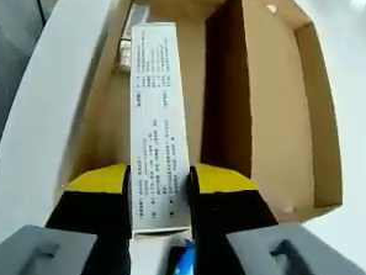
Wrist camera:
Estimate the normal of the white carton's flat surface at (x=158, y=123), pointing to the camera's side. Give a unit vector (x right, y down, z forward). [0.11, -0.28, -0.95]
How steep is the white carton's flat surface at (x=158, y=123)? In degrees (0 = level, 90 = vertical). 5 degrees
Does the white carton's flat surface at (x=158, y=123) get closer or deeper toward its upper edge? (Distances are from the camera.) deeper
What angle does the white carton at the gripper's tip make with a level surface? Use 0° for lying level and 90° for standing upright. 0 degrees
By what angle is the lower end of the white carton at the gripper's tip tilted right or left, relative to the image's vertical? 2 degrees right
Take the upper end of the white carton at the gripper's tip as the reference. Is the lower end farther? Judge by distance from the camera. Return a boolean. false
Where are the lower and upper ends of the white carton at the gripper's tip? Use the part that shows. (x=160, y=233) and (x=154, y=23)
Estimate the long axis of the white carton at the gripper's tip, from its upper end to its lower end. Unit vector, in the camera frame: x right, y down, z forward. [0.07, 0.96, -0.28]
